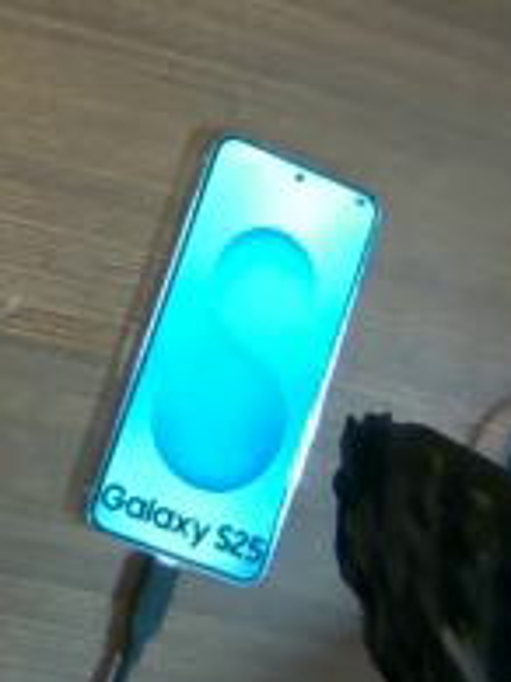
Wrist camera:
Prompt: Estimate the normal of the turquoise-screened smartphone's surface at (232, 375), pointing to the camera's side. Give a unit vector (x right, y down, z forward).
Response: [0.49, 0.12, -0.86]

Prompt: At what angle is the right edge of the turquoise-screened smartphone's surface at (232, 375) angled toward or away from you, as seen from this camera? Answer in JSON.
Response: {"direction": "away", "degrees": 29}

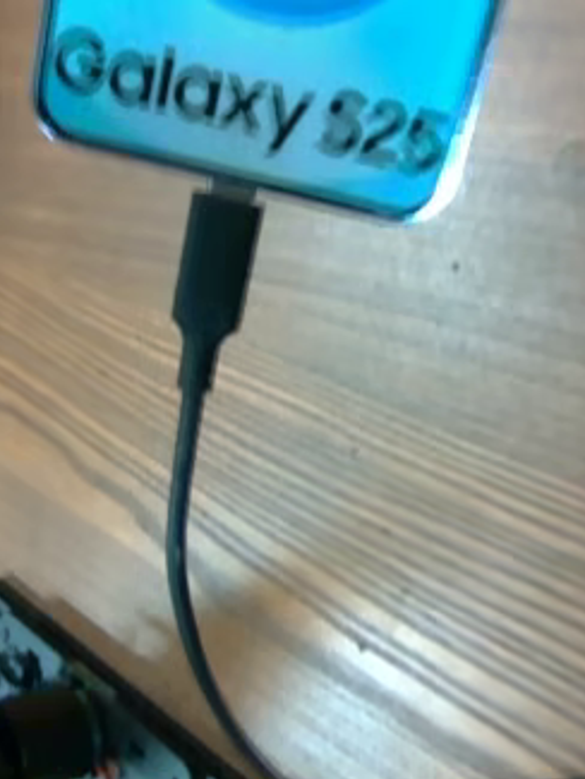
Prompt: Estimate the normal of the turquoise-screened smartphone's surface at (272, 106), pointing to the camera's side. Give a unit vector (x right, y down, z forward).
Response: [-0.08, 0.16, -0.98]

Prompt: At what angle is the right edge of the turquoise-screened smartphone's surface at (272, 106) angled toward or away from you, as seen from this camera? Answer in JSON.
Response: {"direction": "toward", "degrees": 6}

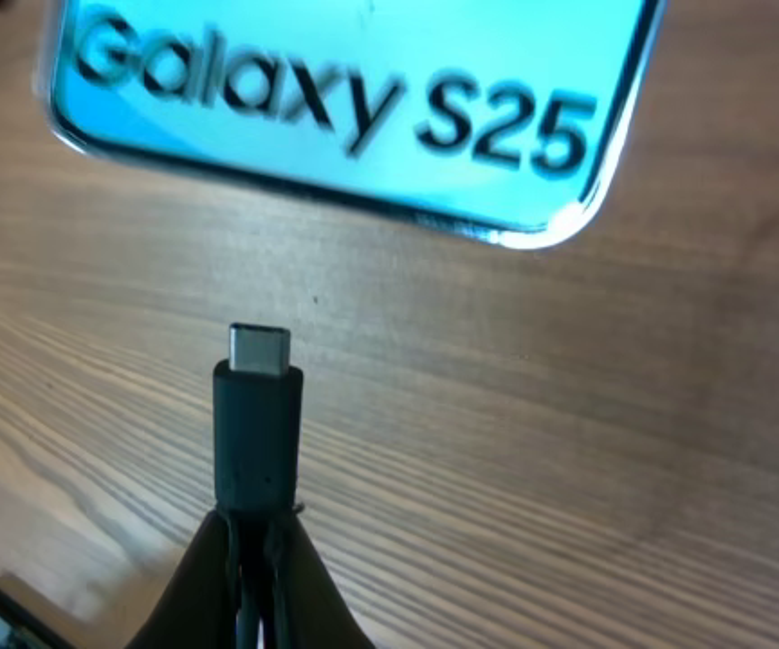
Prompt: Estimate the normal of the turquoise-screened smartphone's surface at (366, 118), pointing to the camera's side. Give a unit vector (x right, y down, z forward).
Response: [0.05, 0.12, -0.99]

